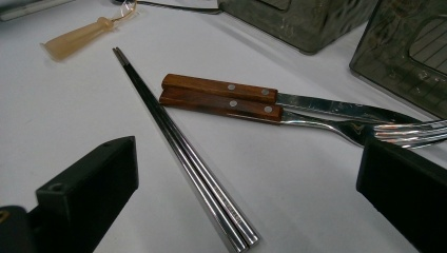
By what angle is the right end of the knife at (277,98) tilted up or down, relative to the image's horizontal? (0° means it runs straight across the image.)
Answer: 10° down
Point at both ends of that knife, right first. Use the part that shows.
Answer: (419,122) and (162,79)
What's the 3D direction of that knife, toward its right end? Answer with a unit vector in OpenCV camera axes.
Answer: x=0.97, y=0.19, z=-0.16
